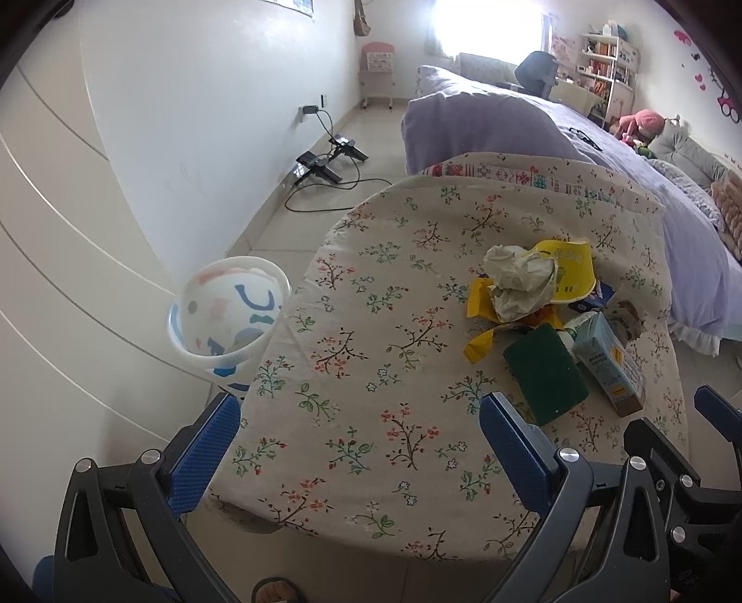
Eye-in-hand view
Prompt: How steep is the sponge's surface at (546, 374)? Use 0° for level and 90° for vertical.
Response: 42°

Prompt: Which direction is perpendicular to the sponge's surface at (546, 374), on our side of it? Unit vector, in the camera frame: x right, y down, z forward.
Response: [-0.64, -0.32, -0.70]

